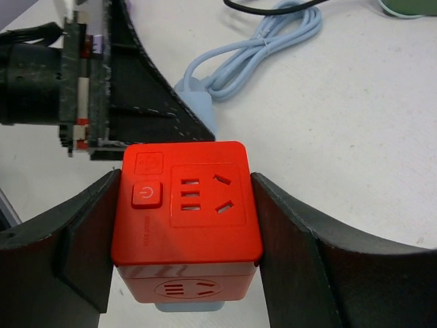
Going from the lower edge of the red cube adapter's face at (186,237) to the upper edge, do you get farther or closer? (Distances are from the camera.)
farther
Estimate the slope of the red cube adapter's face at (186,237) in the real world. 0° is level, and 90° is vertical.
14°
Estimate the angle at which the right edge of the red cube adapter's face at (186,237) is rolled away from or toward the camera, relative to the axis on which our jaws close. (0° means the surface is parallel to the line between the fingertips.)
0°
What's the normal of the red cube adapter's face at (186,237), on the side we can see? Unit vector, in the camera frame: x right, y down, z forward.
[0.07, -0.49, -0.87]
